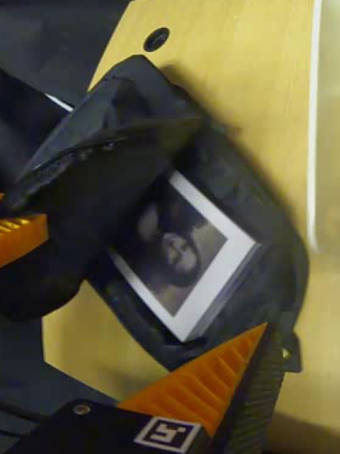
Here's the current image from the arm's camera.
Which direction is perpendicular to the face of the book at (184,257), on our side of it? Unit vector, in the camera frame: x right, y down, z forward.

x=-0.65, y=-0.06, z=-0.75

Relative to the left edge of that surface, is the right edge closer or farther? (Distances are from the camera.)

Closer.

